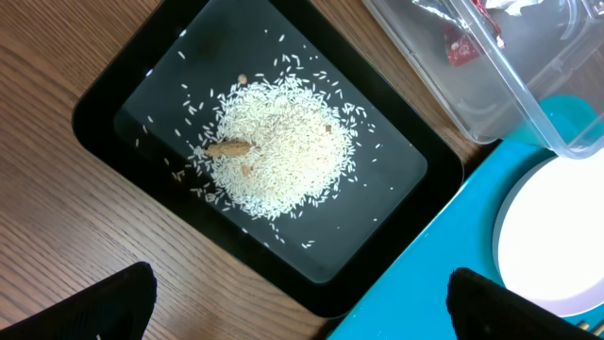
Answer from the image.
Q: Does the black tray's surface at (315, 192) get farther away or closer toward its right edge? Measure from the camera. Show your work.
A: Normal (right, down, forward): [0.15, 0.19, -0.97]
Result: Farther away
